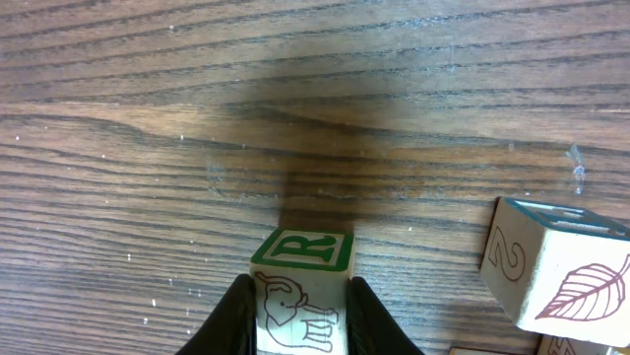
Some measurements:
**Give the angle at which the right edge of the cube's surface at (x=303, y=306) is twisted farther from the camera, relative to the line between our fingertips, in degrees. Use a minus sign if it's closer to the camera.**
-5

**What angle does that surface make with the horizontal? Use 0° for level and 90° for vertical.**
6 degrees

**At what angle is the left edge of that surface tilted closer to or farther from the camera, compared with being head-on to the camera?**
7 degrees farther from the camera

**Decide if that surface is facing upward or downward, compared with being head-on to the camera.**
downward

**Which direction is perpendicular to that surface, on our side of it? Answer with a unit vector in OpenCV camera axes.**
x=-0.08, y=0.13, z=-0.99

